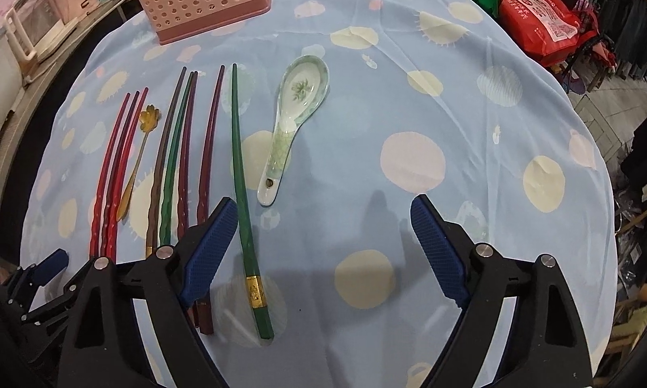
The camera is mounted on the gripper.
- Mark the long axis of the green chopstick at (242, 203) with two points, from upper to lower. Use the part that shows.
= (235, 63) and (268, 339)
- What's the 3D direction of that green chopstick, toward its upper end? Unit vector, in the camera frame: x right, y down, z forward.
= x=-0.26, y=-0.89, z=0.39
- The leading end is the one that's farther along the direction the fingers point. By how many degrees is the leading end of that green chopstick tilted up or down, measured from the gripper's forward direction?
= 38° up
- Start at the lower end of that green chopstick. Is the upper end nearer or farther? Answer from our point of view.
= farther
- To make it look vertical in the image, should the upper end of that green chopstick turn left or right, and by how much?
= turn it 7° right
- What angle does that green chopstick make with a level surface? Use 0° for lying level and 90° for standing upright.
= 1°
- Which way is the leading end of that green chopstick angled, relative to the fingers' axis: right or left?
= left
